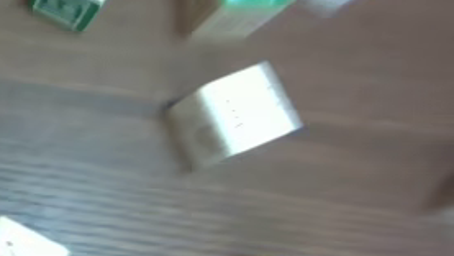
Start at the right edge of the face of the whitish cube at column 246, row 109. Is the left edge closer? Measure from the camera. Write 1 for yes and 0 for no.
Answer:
1
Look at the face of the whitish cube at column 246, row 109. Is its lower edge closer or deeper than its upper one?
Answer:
closer
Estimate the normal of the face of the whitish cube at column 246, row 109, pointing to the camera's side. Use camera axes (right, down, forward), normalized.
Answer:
(0.49, -0.31, -0.82)
